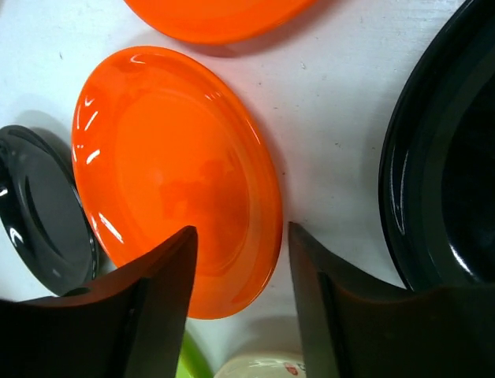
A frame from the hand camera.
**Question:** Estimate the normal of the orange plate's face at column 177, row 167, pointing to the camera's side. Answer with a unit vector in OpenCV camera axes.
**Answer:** x=-0.51, y=0.30, z=-0.80

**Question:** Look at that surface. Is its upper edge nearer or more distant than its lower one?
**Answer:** nearer

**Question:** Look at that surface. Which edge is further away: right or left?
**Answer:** left

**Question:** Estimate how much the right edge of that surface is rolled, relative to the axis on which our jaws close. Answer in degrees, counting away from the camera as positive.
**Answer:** -30

